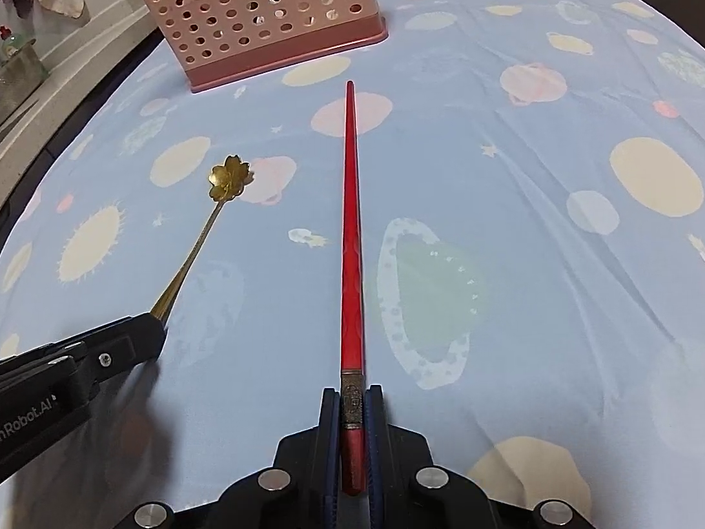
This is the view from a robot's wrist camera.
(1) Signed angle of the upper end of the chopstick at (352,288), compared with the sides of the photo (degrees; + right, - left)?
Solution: -1
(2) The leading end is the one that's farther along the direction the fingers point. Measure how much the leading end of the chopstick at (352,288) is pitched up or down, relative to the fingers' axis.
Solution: 42 degrees up
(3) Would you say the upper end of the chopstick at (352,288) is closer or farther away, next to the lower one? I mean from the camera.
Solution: Farther away
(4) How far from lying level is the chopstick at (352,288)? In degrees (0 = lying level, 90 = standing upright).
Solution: 2 degrees
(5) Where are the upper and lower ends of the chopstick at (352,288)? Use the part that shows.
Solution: (350,81) and (354,496)
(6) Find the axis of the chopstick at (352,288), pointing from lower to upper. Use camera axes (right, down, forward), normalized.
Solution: x=-0.01, y=-0.78, z=0.63
